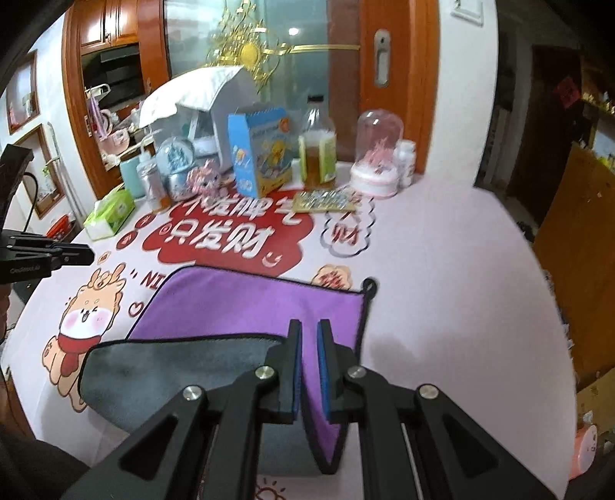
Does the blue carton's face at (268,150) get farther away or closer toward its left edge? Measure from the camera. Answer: closer
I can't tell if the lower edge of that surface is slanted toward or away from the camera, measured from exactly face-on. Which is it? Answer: away from the camera
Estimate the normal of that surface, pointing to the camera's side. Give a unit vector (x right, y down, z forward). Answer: (0.84, 0.34, -0.42)
